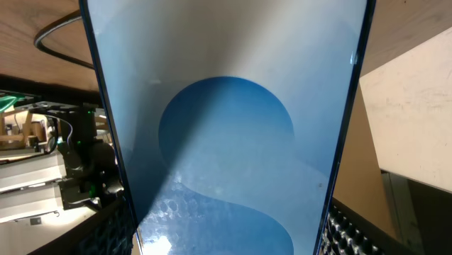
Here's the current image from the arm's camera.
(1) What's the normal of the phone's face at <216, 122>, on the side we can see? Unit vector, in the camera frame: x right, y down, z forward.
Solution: (-0.04, 0.36, -0.93)
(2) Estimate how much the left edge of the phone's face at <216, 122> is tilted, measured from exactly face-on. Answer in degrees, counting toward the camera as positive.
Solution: -5
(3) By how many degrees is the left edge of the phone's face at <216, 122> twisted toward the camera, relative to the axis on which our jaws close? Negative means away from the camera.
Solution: -2
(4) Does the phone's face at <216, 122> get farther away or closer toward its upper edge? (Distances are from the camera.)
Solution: Closer
